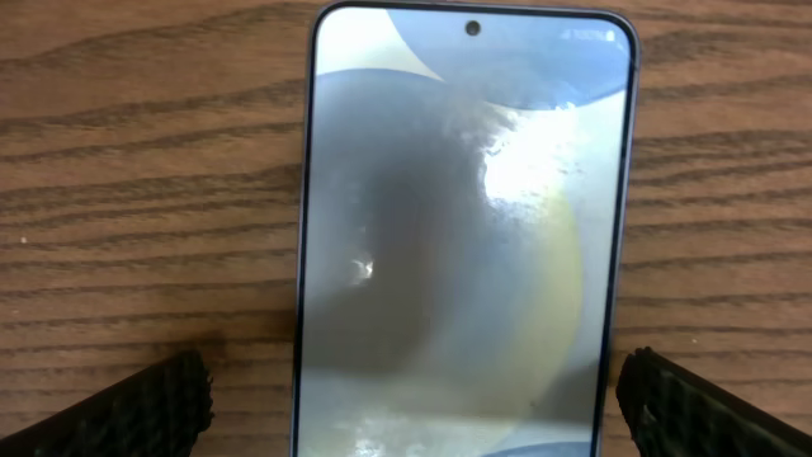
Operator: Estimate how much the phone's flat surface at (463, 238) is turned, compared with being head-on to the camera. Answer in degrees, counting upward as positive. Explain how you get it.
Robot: Normal (right, down, forward): (-0.03, 0.09, -1.00)
Result: -6
